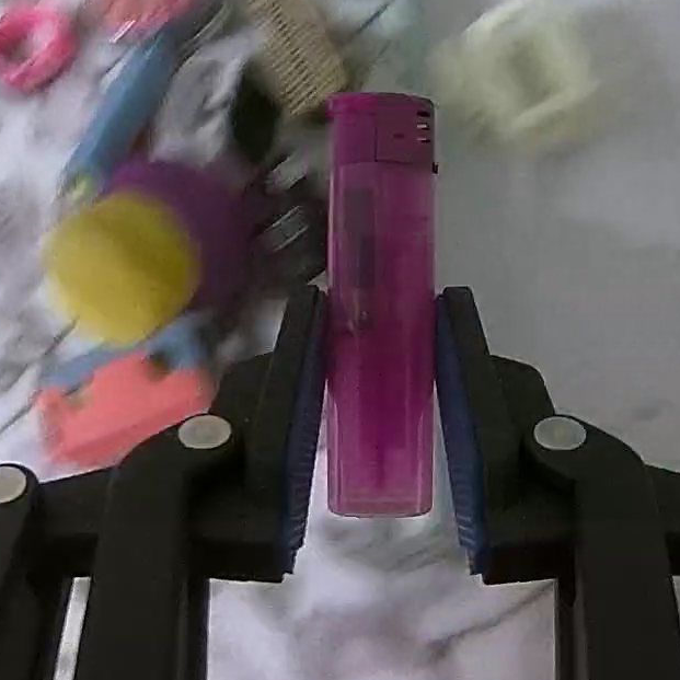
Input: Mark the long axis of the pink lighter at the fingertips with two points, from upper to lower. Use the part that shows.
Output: <390, 93> and <373, 516>
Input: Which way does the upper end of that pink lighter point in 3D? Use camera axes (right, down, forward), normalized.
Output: x=0.05, y=-1.00, z=-0.07
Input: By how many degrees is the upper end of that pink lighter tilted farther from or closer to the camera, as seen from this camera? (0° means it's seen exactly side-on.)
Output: 1° closer
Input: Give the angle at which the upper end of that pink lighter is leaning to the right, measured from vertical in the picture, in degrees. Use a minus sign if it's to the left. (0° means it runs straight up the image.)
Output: 2
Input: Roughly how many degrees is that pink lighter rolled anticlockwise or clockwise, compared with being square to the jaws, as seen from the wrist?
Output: 3° clockwise
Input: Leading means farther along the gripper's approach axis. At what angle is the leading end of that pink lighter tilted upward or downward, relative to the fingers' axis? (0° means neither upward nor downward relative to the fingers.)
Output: 61° up
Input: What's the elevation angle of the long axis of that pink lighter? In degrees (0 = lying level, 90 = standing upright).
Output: 14°
